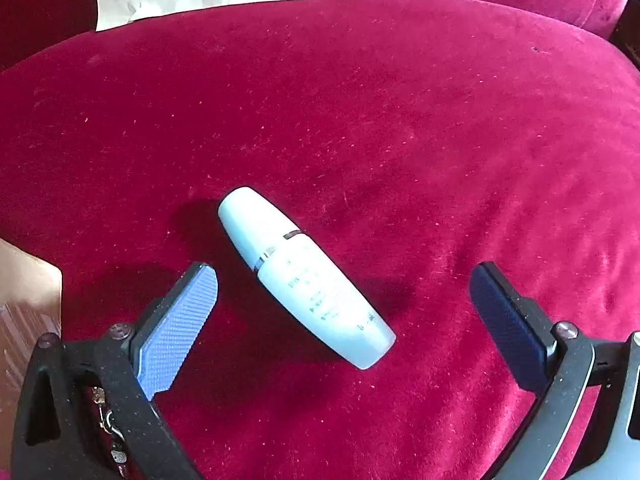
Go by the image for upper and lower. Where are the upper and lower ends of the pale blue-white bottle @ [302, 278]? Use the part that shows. [231, 191] and [380, 358]
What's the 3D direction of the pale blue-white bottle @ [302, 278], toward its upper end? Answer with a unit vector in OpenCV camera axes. [-0.66, -0.73, 0.17]
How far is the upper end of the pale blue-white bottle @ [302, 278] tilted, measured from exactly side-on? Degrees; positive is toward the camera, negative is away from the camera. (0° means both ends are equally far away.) -8
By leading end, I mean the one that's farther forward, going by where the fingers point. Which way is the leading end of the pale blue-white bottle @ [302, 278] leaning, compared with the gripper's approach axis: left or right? Left.
